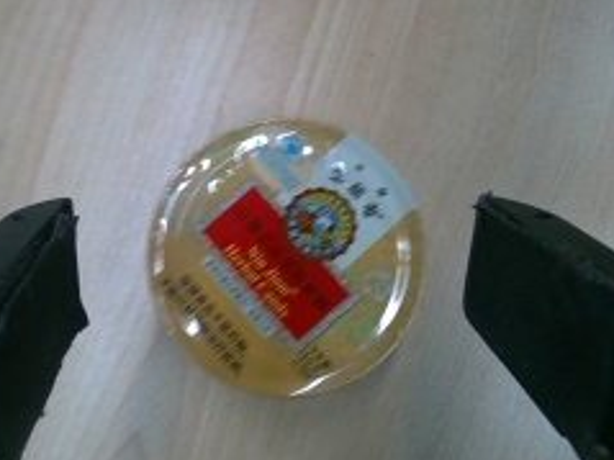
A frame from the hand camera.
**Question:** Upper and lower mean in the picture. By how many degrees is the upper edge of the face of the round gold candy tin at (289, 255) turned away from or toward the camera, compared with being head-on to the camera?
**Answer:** 0 degrees

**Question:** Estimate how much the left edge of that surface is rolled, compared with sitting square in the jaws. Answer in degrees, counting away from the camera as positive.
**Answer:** 2

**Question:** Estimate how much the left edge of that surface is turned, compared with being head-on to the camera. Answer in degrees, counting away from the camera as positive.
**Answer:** -5

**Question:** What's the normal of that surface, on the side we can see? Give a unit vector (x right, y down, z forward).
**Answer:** x=0.12, y=-0.04, z=-0.99

